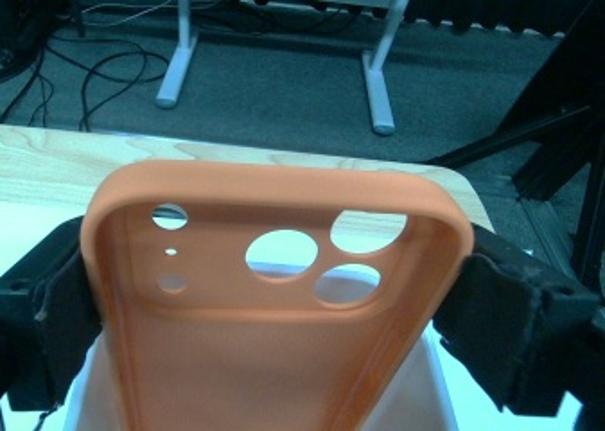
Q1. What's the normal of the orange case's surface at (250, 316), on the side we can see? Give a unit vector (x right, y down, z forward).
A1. (0.18, 0.53, -0.83)

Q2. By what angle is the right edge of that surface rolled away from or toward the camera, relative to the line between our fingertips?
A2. 0 deg

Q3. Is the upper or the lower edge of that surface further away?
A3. lower

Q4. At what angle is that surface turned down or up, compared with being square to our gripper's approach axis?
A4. 14 deg down

